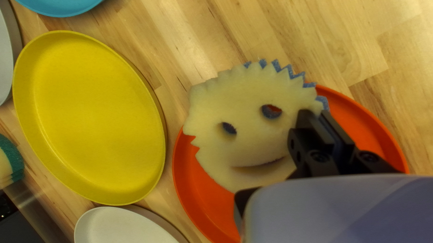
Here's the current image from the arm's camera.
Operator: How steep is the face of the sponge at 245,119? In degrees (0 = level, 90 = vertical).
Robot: 8 degrees
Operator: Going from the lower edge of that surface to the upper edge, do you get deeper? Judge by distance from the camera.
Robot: nope
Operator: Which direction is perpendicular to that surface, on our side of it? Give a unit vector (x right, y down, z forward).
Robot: (-0.21, 0.42, -0.88)
